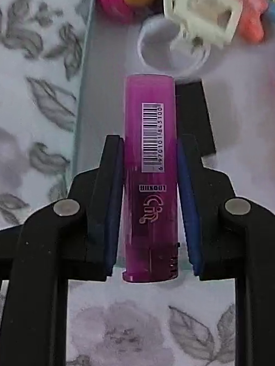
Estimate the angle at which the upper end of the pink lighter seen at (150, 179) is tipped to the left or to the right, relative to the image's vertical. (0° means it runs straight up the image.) 0 deg
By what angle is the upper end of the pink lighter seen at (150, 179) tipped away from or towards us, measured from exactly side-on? Away by 2 deg
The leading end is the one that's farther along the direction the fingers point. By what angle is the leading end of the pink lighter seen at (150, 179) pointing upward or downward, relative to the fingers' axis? Up by 52 deg
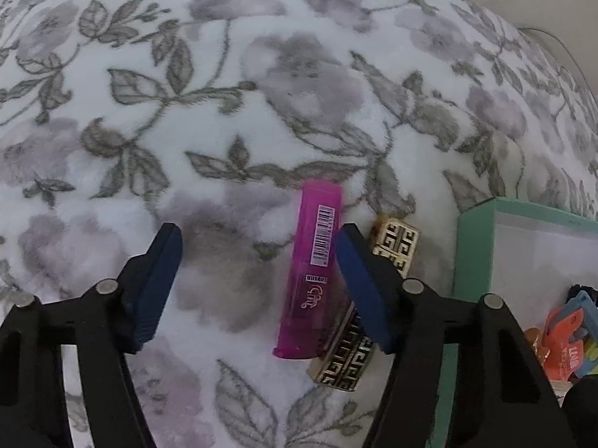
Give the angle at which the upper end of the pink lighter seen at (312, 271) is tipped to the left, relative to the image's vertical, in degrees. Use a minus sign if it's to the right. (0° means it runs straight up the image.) -9
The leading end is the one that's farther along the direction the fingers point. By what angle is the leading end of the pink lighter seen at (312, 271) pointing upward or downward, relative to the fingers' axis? Up by 51 deg
